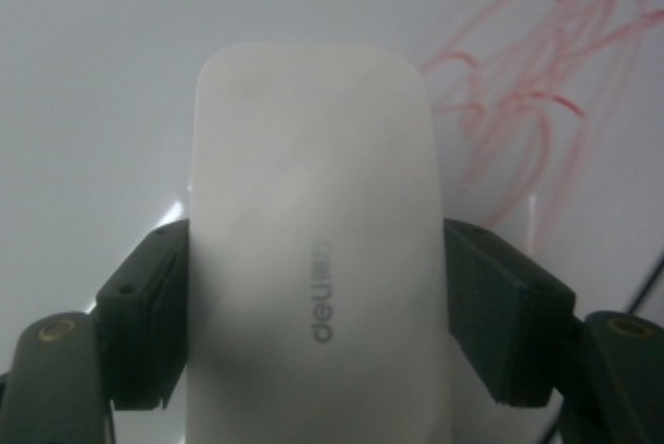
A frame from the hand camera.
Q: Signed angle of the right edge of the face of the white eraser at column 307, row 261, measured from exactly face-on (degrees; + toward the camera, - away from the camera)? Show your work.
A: Normal (right, down, forward): (0.16, -0.21, -0.96)
Result: -6
